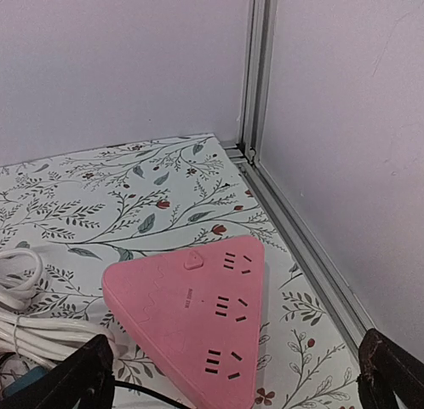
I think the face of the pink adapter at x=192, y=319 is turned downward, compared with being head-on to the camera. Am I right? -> nope
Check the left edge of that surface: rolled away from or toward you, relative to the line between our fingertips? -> toward
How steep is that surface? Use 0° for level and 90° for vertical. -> 10 degrees
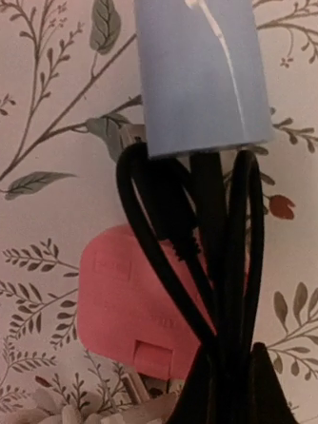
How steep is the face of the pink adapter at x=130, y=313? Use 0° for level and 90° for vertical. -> 2 degrees
